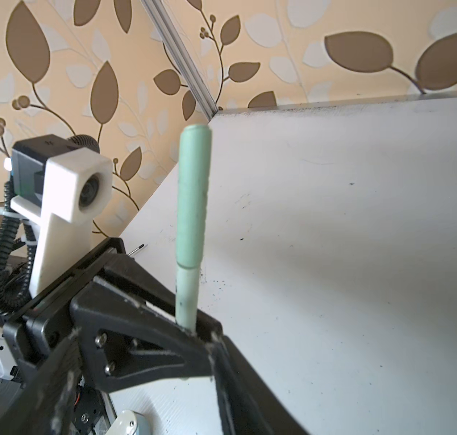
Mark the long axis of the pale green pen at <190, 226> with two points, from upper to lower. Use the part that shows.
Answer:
<196, 124> and <185, 330>
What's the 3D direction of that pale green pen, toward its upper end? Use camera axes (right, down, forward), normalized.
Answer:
[0.11, -0.90, -0.43]
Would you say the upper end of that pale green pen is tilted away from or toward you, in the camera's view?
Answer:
toward me
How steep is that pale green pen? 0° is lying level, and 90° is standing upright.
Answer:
51 deg
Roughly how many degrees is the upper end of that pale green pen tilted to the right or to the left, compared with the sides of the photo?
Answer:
to the right by 3 deg
